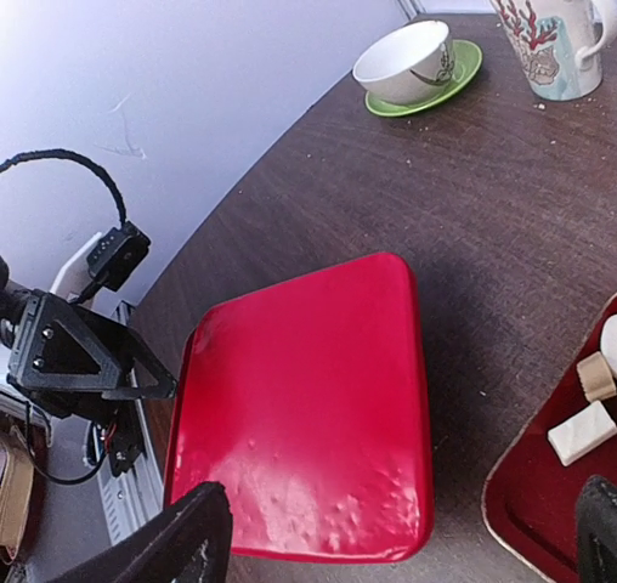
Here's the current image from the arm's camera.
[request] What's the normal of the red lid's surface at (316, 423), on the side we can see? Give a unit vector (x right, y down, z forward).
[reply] x=-0.54, y=-0.51, z=-0.67
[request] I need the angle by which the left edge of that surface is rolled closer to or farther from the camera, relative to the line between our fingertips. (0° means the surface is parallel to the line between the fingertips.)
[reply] 22° farther.
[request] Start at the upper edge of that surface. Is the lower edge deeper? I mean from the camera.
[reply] No.
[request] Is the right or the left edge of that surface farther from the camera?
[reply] Left.
